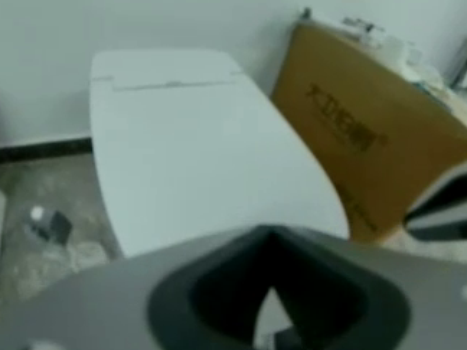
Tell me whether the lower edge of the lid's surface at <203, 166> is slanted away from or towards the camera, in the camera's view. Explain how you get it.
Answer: Normal (right, down, forward): [0.20, -0.57, -0.80]
Result: towards
